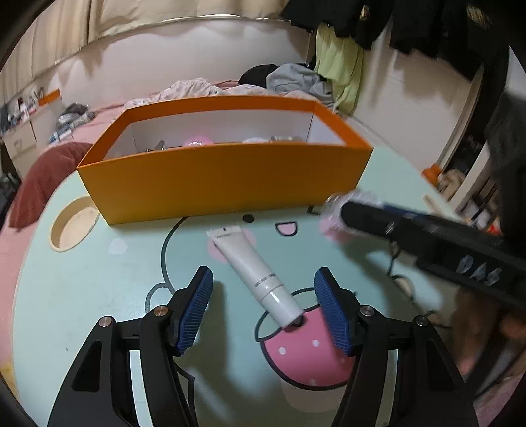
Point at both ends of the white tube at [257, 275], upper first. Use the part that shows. [218, 223] and [298, 326]
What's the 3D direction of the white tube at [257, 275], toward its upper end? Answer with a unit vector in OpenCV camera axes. (-0.57, -0.59, 0.56)
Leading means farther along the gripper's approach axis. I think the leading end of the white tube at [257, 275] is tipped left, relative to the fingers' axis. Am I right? yes
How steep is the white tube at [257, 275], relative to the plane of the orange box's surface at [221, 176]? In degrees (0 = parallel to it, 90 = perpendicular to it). 66 degrees
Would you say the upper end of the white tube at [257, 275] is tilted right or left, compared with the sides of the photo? left
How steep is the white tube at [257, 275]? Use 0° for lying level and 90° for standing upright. 3 degrees
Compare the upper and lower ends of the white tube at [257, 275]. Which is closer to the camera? the lower end
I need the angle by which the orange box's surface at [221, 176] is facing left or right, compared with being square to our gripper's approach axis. 14 degrees right
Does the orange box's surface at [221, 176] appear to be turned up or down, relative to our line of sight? down
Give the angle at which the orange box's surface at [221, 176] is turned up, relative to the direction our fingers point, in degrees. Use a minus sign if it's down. -37
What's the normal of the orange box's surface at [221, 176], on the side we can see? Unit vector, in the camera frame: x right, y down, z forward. (0.20, 0.75, -0.63)
